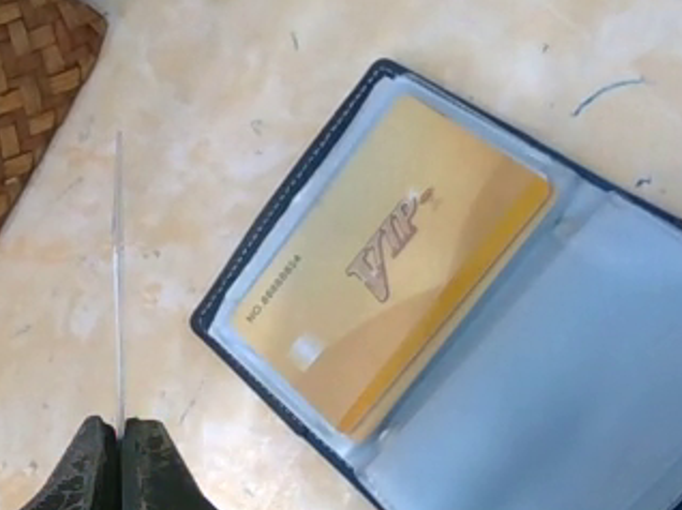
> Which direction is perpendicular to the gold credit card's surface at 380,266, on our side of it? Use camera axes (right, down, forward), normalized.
x=-0.42, y=-0.27, z=-0.86
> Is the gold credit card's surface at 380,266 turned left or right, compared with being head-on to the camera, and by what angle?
left by 24°
